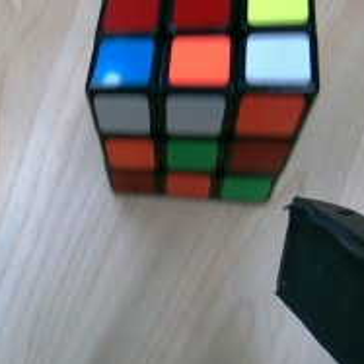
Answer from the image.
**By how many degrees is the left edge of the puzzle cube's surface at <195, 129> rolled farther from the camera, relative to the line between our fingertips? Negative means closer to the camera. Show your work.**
Normal (right, down, forward): x=-0.09, y=0.86, z=-0.50
Line between the fingertips: x=0.98, y=0.01, z=0.21
Result: 10

